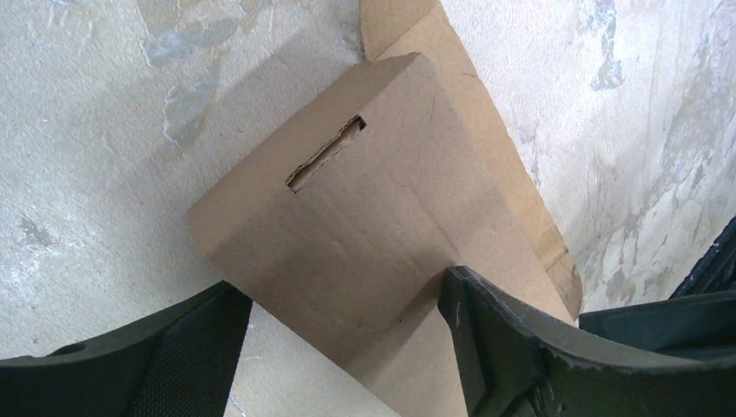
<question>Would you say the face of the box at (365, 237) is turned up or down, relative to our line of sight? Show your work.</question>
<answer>Normal (right, down, forward): [0.45, 0.24, -0.86]
Result: down</answer>
